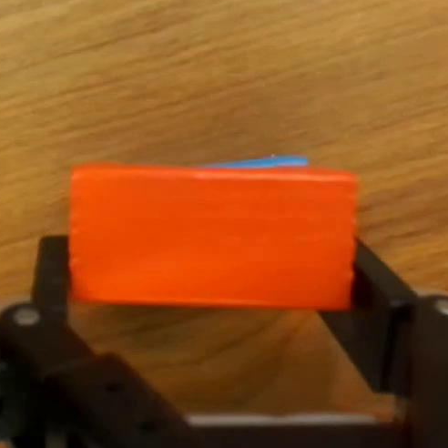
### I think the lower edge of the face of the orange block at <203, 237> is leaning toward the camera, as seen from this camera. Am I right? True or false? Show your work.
Normal (right, down, forward): (0.09, 0.15, -0.98)
Result: false

